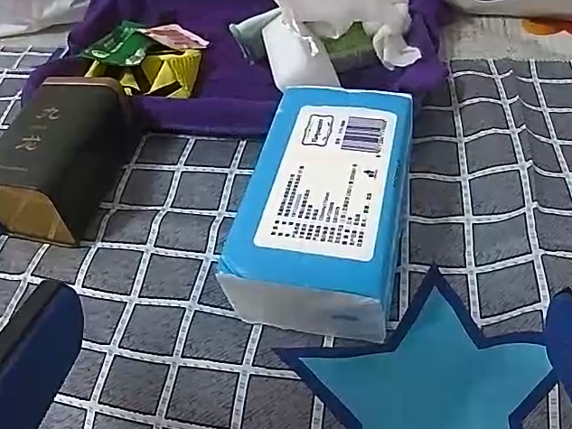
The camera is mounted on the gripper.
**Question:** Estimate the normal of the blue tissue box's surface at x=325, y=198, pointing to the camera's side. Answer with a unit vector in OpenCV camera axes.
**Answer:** (-0.13, -0.61, -0.78)

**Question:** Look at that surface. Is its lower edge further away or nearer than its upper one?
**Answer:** Nearer

